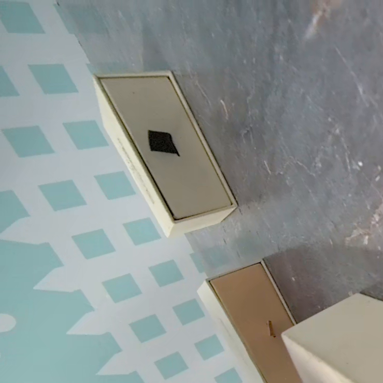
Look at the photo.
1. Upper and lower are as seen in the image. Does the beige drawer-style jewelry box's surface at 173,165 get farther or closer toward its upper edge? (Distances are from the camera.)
farther
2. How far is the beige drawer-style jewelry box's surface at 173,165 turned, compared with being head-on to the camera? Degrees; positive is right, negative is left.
9
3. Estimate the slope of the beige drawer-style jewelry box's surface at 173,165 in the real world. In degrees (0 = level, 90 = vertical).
85 degrees
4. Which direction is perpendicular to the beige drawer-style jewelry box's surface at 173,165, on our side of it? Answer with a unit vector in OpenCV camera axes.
(0.18, -0.20, -0.96)
